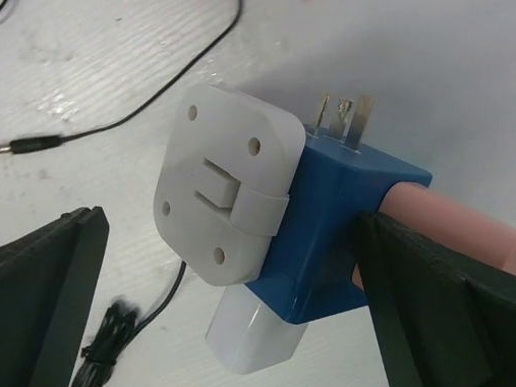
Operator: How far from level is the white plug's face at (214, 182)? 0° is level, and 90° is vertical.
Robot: 42°
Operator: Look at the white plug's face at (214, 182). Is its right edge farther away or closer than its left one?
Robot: Closer
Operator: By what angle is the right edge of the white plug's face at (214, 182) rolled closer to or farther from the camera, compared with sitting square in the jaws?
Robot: Closer by 43°
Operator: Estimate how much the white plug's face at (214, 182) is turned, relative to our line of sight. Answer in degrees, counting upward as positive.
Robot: -2
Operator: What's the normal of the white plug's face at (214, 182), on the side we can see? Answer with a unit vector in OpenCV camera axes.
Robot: (-0.64, 0.05, -0.77)
